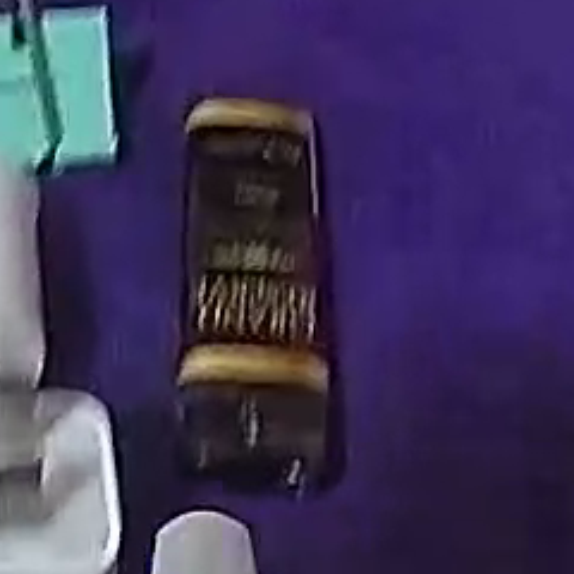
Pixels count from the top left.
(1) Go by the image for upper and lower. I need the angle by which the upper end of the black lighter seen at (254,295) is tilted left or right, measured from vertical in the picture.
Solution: 2 degrees left.
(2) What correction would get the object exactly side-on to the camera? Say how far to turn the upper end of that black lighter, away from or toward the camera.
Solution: Turn it 40 degrees toward the camera.
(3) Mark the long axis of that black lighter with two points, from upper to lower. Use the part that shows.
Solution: (248,99) and (260,492)
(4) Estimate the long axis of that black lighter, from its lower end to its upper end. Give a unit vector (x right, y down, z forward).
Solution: [-0.04, -0.77, 0.63]
